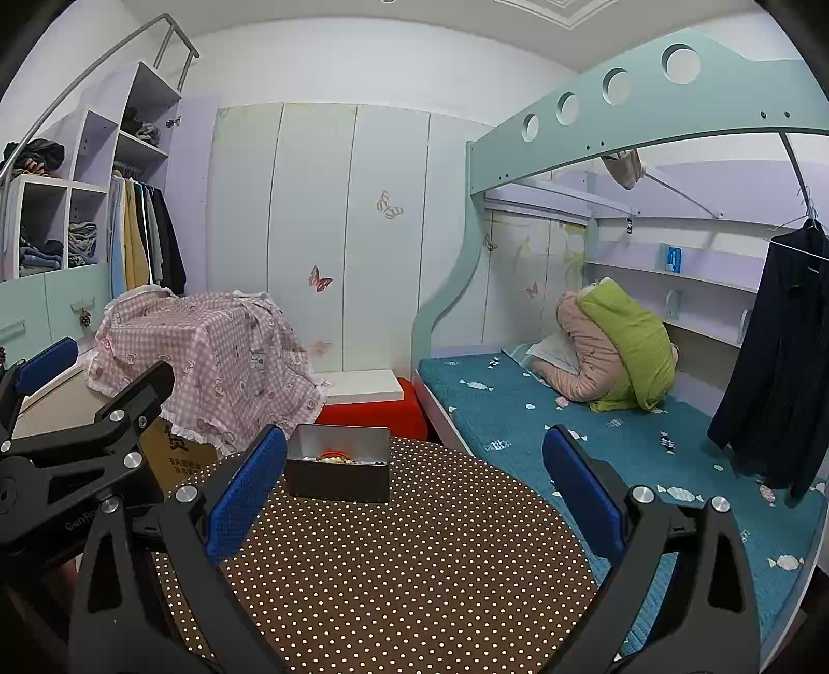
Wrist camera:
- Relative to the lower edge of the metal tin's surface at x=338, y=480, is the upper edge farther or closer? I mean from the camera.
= closer
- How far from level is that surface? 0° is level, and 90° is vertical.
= 89 deg
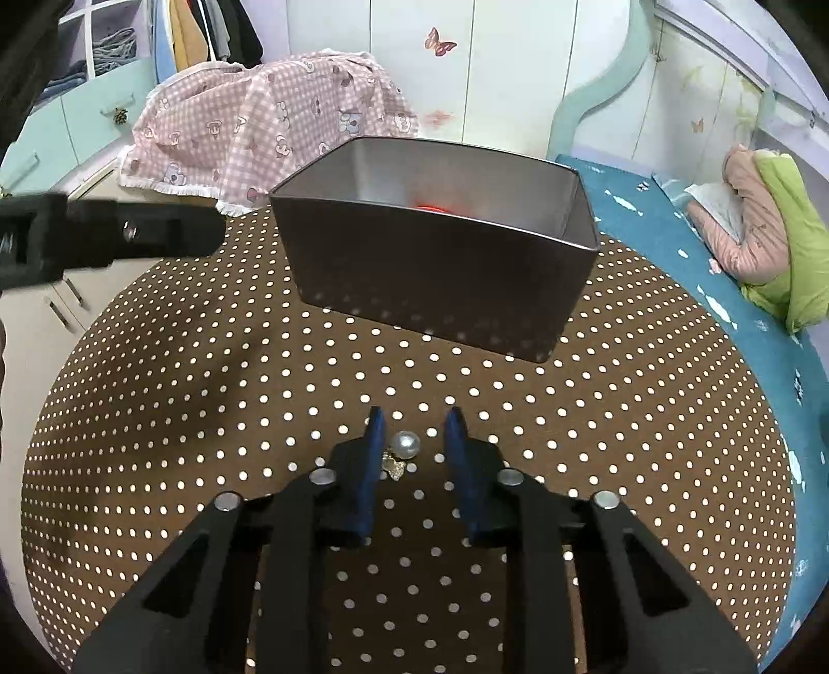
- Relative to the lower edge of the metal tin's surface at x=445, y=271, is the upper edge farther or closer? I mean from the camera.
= closer
